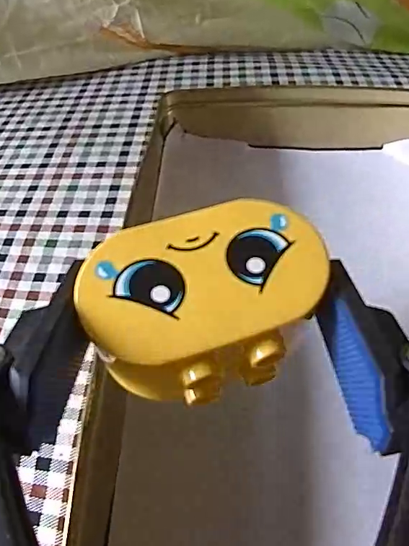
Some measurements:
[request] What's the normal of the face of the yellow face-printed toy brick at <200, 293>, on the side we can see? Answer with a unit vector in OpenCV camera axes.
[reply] (0.00, -0.51, -0.86)
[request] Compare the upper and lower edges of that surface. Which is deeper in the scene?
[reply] Upper.
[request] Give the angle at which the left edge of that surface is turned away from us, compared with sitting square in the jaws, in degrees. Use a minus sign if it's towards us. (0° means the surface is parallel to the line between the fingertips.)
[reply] 1
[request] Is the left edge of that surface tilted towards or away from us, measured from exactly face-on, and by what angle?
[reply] Away by 1 degree.
